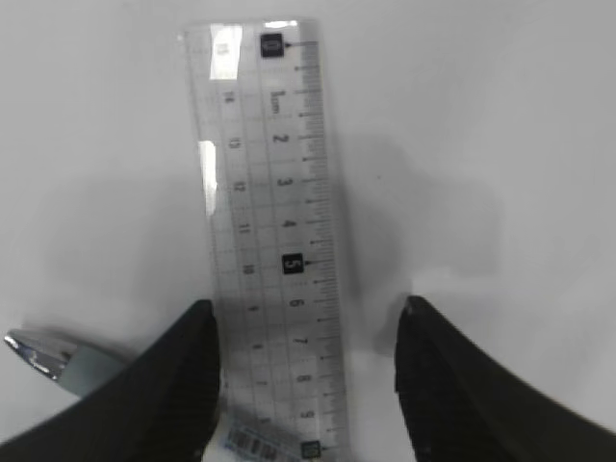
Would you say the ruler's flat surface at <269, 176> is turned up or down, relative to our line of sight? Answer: Down.
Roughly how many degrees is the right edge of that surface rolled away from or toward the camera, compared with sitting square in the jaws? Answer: Toward the camera by 1 degree.
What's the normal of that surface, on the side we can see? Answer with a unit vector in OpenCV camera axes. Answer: [0.00, 0.30, -0.96]
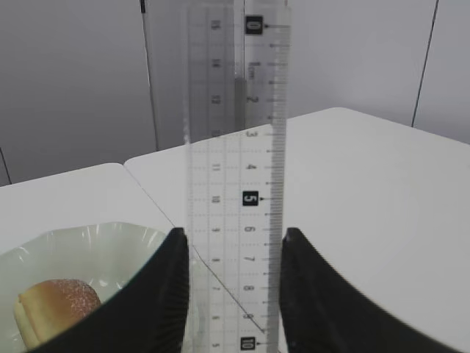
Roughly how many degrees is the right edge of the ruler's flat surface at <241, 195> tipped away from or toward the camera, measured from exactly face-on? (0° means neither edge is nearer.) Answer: Away from the camera by 2 degrees.
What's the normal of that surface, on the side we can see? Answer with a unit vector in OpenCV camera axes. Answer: [0.02, 0.22, -0.97]
